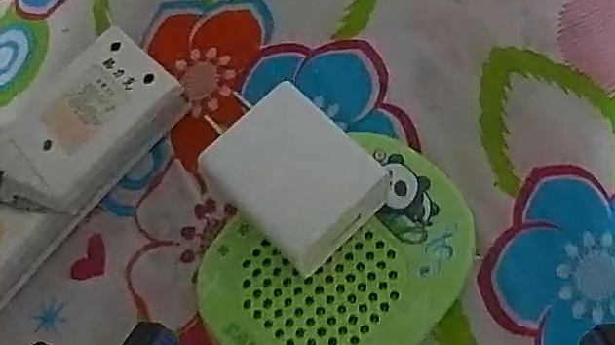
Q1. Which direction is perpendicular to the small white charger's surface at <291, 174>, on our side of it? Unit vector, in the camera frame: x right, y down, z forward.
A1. x=-0.12, y=-0.35, z=-0.93

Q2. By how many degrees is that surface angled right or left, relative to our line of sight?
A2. Left by 9°

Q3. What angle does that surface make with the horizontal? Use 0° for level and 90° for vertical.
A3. 0°

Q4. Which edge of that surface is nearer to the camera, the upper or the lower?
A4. Lower

